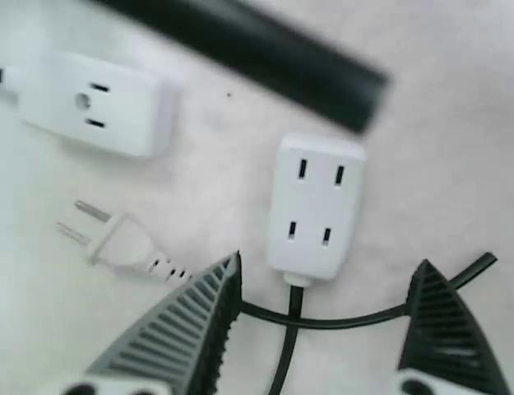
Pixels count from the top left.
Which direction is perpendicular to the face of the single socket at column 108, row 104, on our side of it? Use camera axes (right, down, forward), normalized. (-0.13, 0.21, -0.97)
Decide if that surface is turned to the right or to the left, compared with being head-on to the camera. To the left.
